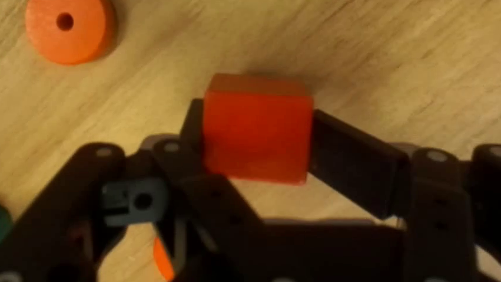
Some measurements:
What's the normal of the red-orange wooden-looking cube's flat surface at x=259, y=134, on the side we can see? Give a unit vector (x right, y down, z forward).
[-0.03, 0.29, -0.96]
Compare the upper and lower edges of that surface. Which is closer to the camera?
upper
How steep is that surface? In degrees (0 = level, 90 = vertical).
2°
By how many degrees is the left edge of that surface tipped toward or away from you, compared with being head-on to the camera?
away by 1°
